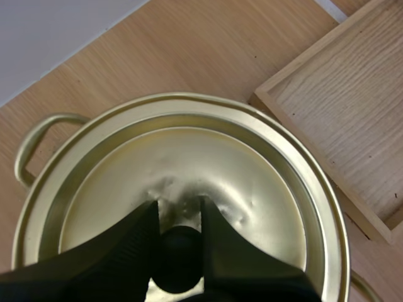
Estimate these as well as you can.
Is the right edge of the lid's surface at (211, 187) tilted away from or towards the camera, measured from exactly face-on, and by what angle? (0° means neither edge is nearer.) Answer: 2 degrees away from the camera
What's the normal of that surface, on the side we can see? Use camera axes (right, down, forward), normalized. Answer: x=-0.01, y=-0.10, z=-1.00
